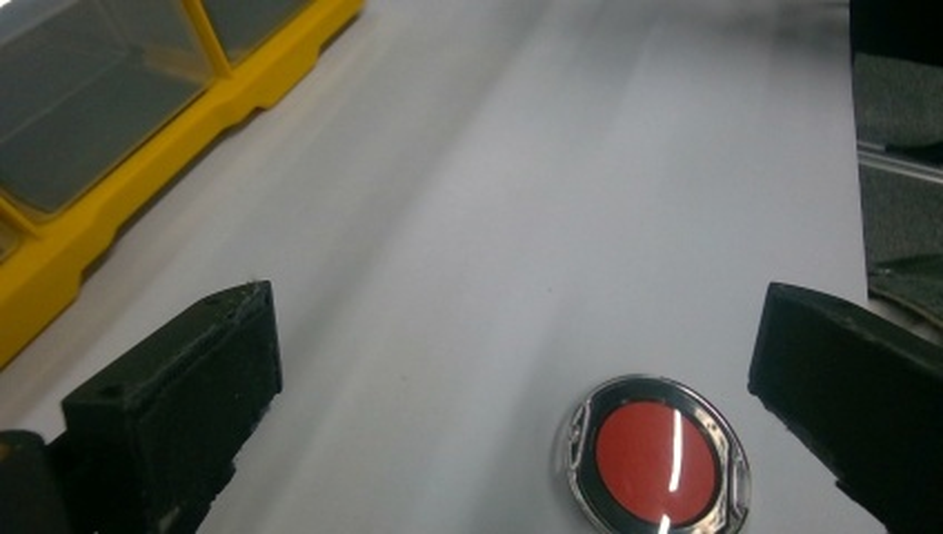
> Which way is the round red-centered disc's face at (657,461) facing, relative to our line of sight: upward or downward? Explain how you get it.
Normal (right, down, forward): x=-0.04, y=-0.59, z=-0.81
Result: up
